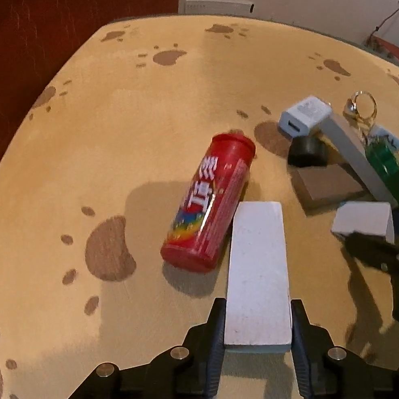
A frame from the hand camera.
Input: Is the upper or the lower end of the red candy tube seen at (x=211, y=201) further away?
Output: upper
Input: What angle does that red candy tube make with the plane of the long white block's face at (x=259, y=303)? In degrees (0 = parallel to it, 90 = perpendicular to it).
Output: 16°
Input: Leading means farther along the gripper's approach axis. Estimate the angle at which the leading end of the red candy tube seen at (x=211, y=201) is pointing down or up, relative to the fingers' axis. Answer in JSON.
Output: {"direction": "up", "degrees": 54}
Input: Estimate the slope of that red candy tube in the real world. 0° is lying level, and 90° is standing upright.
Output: 2°
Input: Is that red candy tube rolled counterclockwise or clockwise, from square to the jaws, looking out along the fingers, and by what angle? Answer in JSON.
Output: {"direction": "clockwise", "degrees": 19}
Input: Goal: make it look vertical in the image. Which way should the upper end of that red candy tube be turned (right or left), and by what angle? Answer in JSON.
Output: {"turn": "left", "degrees": 23}
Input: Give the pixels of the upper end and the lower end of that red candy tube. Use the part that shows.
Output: (x=241, y=133) and (x=183, y=270)
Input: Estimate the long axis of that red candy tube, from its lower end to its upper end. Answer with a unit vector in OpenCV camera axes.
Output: [0.36, -0.83, 0.43]
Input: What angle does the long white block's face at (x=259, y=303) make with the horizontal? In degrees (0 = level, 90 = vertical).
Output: 20°
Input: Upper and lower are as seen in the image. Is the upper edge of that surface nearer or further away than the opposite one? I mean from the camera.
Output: further away
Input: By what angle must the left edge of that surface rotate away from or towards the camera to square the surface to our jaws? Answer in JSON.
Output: {"turn": "away", "degrees": 1}
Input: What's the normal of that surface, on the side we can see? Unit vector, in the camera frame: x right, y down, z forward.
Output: [-0.13, -0.74, -0.66]
